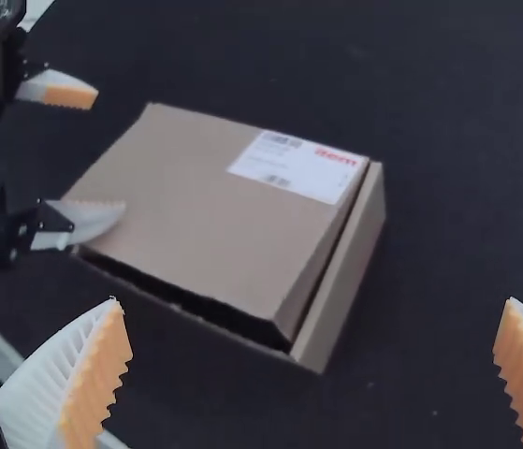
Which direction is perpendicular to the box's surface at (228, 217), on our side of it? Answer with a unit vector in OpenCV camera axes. x=-0.24, y=-0.52, z=-0.82
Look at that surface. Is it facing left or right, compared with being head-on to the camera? Left.
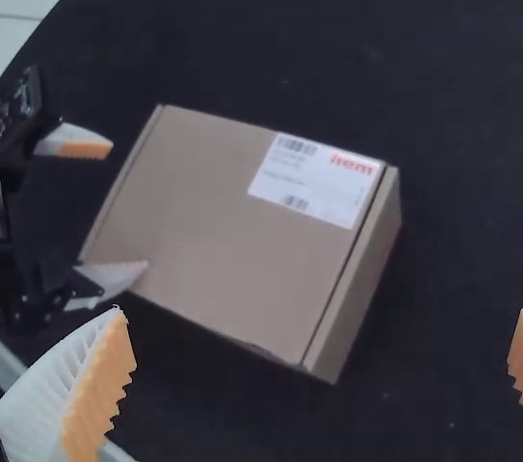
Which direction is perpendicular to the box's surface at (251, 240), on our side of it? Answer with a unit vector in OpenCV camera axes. x=-0.29, y=-0.36, z=-0.89
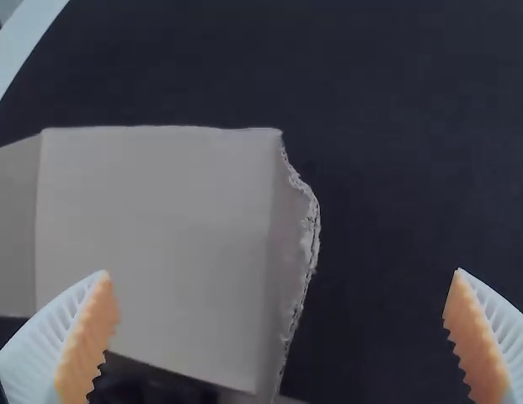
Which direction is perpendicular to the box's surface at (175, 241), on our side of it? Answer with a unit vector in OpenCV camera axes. x=-0.34, y=-0.01, z=-0.94
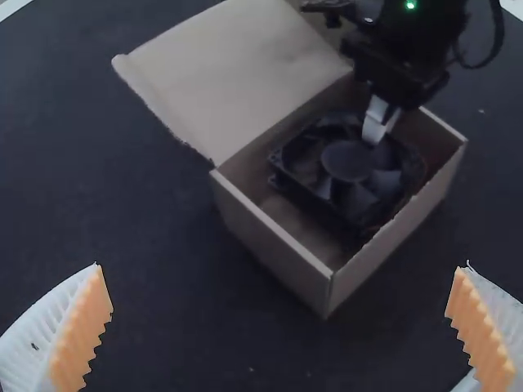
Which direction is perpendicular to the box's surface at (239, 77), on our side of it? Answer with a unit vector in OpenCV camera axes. x=0.20, y=-0.22, z=-0.96
